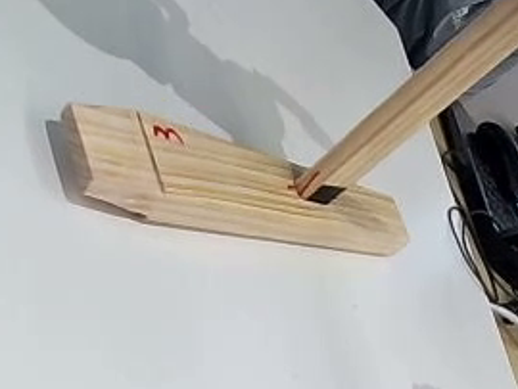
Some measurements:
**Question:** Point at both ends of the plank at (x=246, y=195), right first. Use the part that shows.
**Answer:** (x=407, y=240) and (x=60, y=143)

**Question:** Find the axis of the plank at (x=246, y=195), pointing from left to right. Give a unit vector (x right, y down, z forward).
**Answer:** (0.64, 0.16, 0.75)

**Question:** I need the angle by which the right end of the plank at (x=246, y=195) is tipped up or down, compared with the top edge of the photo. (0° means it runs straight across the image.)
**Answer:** down by 16°

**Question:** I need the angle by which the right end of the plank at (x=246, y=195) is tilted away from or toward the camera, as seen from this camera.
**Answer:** away by 52°

